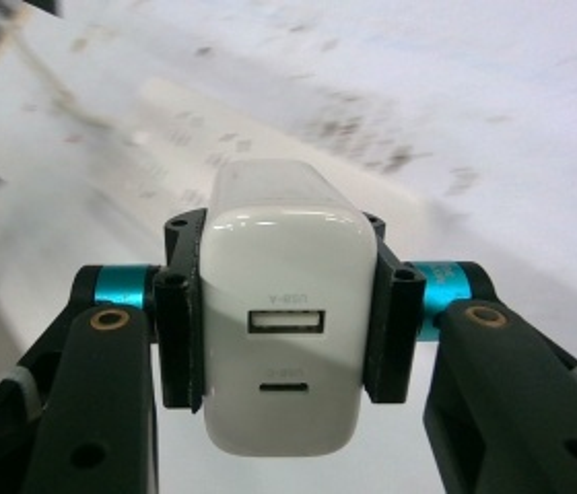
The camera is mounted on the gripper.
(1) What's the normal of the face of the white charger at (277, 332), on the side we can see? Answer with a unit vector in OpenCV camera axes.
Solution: (0.13, 0.31, -0.94)
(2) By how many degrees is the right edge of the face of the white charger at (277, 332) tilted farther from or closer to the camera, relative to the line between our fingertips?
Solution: 0°
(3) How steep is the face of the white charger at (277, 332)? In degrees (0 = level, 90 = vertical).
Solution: 48°
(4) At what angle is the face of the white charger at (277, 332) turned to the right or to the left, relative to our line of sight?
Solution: to the right by 7°
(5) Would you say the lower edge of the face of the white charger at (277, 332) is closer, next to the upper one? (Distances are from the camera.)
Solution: no
